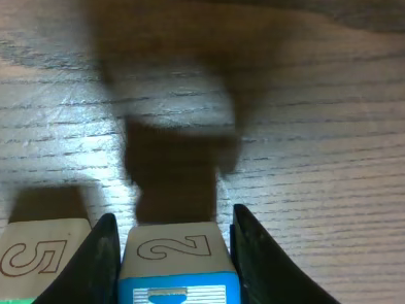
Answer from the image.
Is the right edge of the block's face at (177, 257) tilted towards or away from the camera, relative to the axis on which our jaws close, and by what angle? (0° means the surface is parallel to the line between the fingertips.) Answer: Towards by 3 degrees
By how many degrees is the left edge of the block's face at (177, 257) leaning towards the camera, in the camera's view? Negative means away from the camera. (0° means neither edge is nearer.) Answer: -3
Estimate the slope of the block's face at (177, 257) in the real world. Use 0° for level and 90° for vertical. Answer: 80 degrees
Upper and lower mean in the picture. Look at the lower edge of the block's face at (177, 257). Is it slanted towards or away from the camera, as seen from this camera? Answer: Towards
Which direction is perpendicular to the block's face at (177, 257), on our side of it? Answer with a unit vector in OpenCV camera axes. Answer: [-0.01, -0.92, -0.39]
